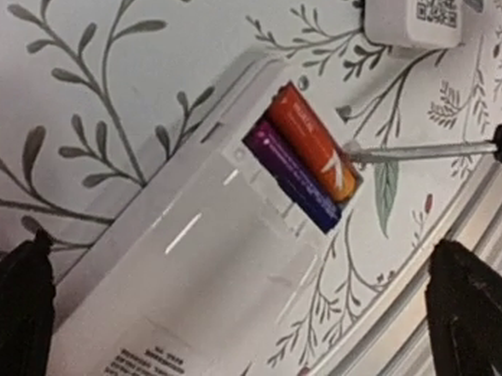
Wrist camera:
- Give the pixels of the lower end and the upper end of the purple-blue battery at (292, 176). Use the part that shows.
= (334, 225) and (251, 127)
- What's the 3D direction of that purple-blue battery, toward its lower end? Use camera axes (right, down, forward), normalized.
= x=0.56, y=0.62, z=0.54
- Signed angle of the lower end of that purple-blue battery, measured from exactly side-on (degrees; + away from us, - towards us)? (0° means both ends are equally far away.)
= 36
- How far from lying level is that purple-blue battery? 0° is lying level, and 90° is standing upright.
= 2°
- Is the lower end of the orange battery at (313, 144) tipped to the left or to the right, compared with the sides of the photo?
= Right
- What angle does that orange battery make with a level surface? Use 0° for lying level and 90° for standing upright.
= 1°
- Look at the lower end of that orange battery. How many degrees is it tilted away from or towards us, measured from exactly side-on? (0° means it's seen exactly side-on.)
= 34° away
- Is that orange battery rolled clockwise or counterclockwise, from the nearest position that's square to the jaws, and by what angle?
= 32° CCW
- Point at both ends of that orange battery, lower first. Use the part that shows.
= (349, 197) and (276, 91)
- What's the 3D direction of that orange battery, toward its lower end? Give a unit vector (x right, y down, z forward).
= x=0.53, y=0.65, z=0.55
